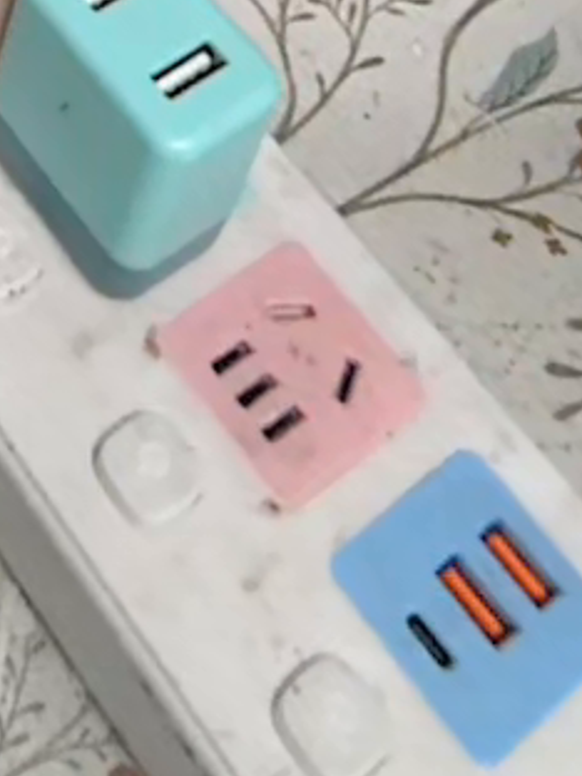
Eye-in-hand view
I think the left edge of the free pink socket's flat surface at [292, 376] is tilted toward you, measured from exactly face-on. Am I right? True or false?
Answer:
True.
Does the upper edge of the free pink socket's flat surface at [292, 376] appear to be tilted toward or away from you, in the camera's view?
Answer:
Away.
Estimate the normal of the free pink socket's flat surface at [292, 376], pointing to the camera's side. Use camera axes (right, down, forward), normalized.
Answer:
[0.29, -0.42, -0.86]
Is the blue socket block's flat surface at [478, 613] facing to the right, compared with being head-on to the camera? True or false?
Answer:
True.
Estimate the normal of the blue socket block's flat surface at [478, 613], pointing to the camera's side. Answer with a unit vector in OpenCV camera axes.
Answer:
[0.27, -0.44, -0.86]
